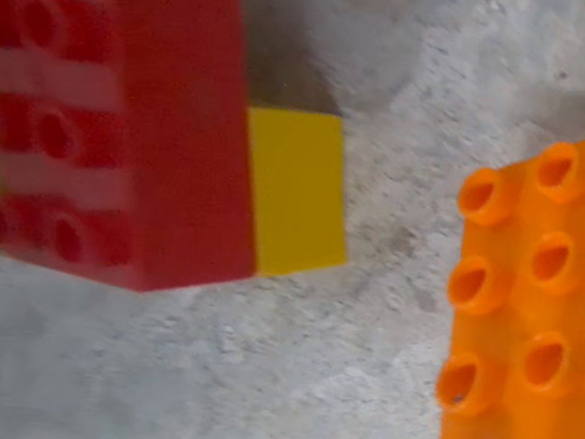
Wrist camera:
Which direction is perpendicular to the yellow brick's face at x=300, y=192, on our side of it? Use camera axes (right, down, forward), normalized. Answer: (0.63, 0.13, -0.76)
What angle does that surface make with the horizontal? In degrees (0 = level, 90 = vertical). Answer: 89 degrees
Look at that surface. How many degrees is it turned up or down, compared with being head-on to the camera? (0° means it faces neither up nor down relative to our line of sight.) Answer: Down by 9 degrees
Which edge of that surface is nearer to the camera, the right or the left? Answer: Left
